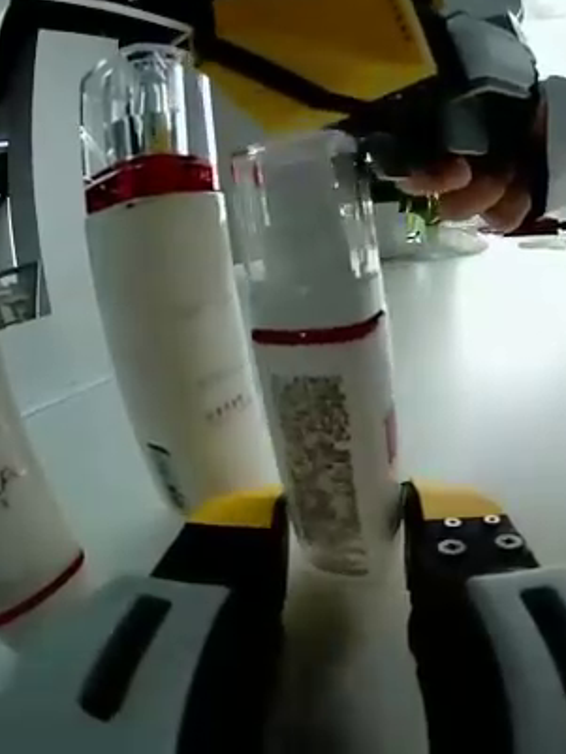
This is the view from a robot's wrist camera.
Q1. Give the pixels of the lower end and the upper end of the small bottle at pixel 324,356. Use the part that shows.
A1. 363,575 and 289,136

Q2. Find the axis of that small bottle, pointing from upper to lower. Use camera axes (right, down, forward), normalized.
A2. (0.19, 0.91, 0.37)

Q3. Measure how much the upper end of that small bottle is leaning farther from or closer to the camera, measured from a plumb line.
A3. closer to the camera by 1°

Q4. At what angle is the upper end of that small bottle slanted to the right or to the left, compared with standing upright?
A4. to the left by 2°

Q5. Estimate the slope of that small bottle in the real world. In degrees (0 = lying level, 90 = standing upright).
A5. 88°

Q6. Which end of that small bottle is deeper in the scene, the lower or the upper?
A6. the lower end

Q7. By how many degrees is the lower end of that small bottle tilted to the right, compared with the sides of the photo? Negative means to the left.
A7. 10

